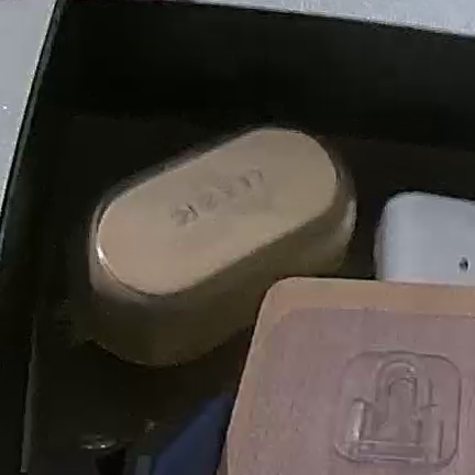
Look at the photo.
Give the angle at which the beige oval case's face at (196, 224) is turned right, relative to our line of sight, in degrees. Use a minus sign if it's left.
5

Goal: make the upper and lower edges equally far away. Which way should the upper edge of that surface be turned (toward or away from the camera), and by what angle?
turn it 30 deg toward the camera

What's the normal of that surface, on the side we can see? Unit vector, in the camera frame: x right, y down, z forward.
x=0.11, y=-0.49, z=-0.87

